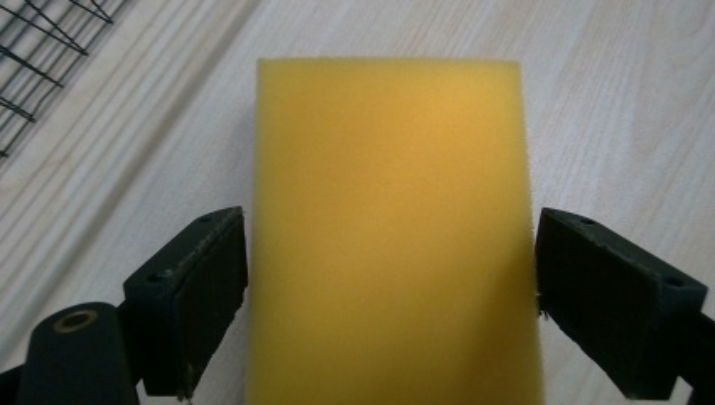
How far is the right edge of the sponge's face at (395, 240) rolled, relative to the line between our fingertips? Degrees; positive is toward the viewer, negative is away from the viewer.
-2
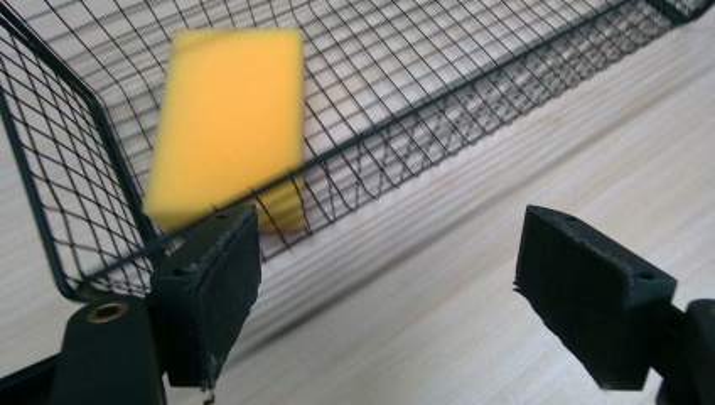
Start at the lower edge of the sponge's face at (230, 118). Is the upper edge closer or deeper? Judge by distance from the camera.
deeper
